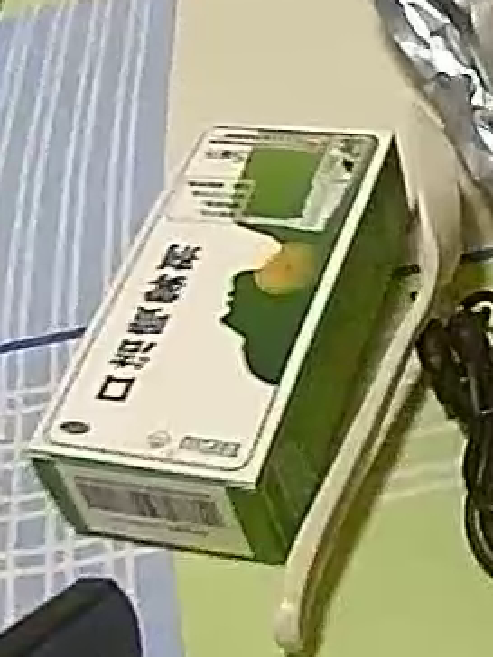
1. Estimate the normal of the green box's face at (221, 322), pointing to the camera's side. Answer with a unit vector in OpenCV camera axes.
(-0.22, -0.67, -0.71)
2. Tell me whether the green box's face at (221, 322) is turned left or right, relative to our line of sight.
Left
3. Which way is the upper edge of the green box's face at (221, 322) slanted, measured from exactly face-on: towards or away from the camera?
Away
